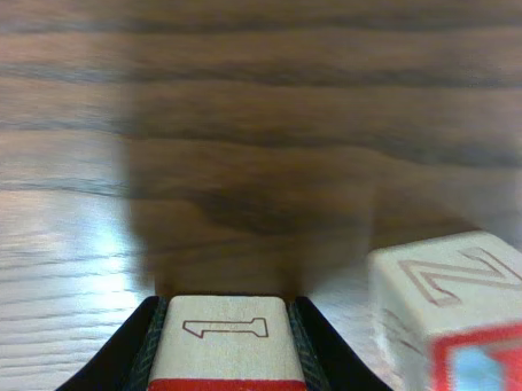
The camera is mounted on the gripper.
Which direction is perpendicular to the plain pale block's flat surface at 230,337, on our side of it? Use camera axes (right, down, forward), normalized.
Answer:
x=0.04, y=-0.93, z=-0.37
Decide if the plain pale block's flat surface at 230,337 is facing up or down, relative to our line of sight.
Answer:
Up.
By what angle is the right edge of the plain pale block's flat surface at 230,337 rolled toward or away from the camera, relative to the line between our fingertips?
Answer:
0°.
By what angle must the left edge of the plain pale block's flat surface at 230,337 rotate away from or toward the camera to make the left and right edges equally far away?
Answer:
Turn it 1° away from the camera.
